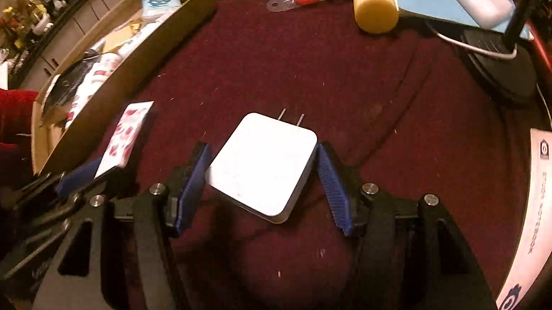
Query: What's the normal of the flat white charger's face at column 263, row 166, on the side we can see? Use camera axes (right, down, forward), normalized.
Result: [-0.13, -0.43, -0.89]
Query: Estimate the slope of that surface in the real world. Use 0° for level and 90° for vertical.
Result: 7°
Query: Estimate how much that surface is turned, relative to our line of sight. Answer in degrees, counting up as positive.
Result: 23
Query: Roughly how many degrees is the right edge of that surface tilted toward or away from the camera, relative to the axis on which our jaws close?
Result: 10° toward the camera
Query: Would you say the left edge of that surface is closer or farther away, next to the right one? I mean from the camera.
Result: Farther away
